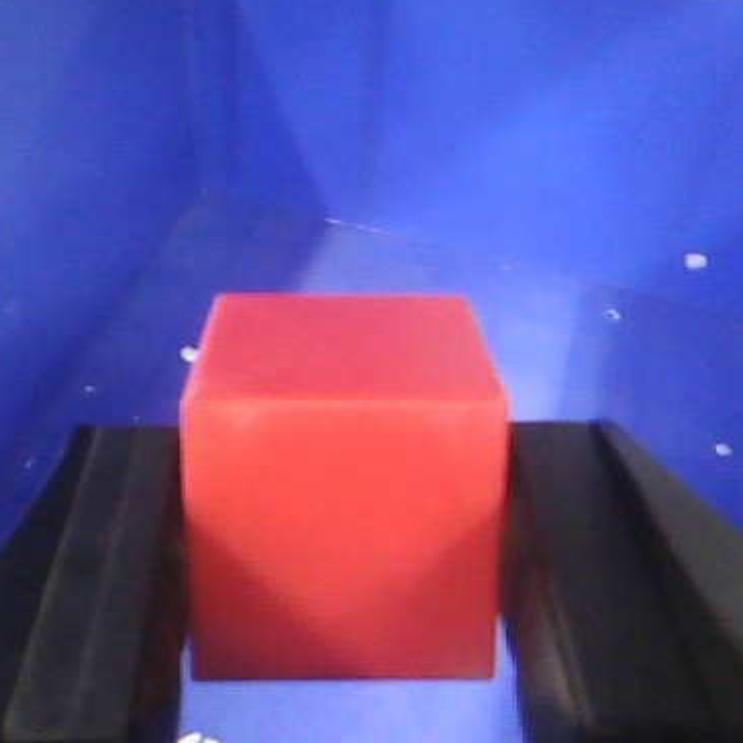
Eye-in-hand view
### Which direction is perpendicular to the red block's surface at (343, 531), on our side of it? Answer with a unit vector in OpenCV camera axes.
(0.06, 0.41, -0.91)

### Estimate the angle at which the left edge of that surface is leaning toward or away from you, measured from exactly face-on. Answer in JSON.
{"direction": "toward", "degrees": 3}

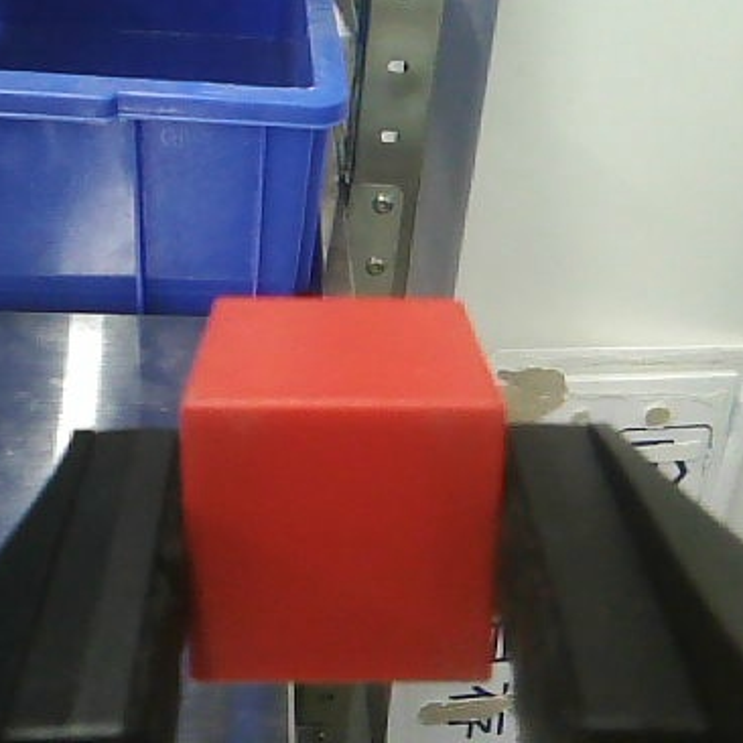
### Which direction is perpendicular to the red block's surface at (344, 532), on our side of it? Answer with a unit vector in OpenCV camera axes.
(0.09, 0.53, -0.84)

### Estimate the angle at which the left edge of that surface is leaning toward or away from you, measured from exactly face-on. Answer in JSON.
{"direction": "toward", "degrees": 5}

